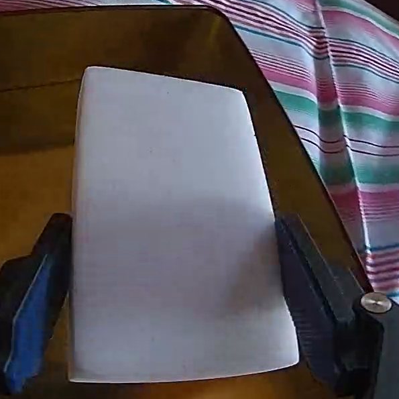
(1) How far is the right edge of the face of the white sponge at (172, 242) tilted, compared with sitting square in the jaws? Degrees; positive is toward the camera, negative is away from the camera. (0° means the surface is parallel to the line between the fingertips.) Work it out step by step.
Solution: Normal (right, down, forward): (0.28, -0.41, -0.87)
Line between the fingertips: (1.00, 0.00, 0.08)
Result: -13
